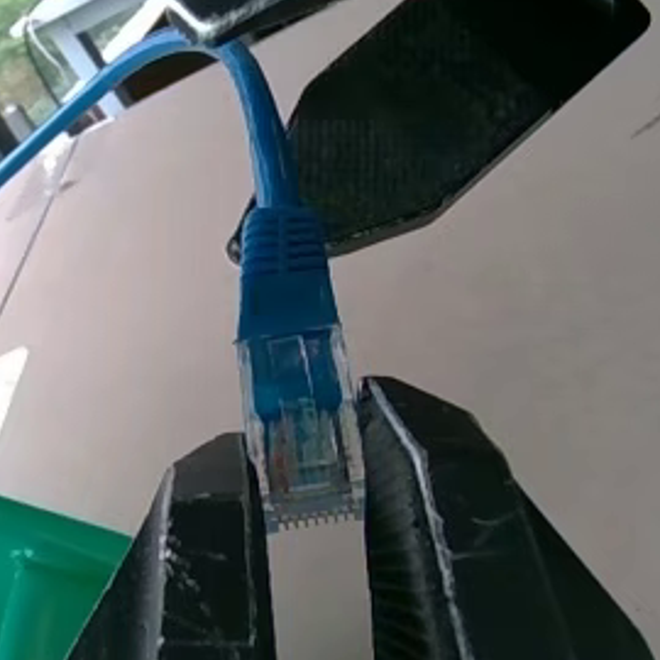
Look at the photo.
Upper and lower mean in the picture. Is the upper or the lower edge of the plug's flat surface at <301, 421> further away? The upper edge.
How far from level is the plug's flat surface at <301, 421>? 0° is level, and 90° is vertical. 29 degrees.
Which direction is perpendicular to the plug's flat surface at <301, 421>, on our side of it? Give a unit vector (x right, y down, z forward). (-0.03, -0.61, -0.79)
